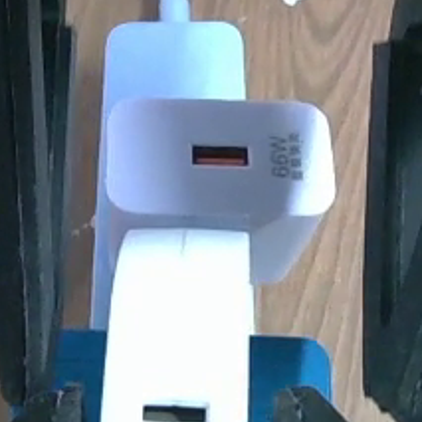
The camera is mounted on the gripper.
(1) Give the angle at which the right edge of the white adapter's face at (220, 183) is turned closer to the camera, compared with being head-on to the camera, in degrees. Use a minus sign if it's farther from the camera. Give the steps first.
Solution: Normal (right, down, forward): [0.08, -0.37, -0.92]
Result: -6
